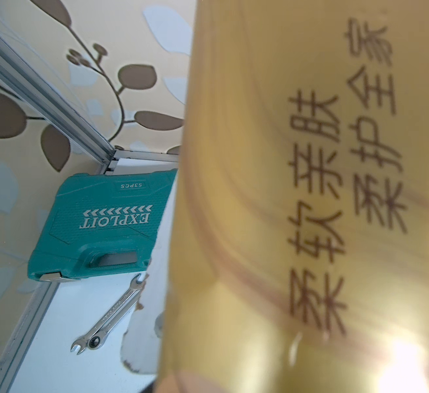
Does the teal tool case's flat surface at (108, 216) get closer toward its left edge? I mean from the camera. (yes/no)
no

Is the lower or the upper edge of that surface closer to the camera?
the lower edge

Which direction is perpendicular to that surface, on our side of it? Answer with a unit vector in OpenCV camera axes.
x=-0.28, y=-0.44, z=-0.85

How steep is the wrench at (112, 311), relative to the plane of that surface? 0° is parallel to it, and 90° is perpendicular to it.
1°

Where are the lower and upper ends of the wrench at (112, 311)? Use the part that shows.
(73, 352) and (144, 277)

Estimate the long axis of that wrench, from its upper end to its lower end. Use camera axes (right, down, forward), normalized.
x=-0.68, y=0.72, z=-0.13

